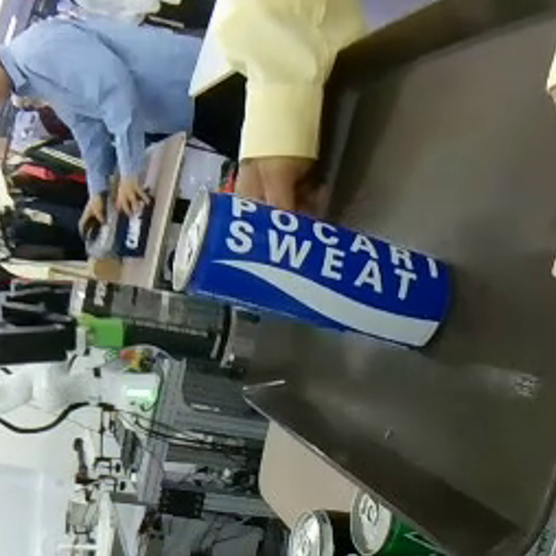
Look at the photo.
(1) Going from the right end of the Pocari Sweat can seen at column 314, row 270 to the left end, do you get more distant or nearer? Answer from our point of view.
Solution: nearer
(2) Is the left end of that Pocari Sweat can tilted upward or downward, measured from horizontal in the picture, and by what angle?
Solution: upward by 17 degrees
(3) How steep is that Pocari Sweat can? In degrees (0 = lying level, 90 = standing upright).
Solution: 85 degrees
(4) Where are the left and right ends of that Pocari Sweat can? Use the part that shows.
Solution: column 181, row 231 and column 445, row 313
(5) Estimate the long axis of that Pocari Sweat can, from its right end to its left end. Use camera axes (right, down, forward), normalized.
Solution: x=-0.92, y=-0.28, z=-0.29
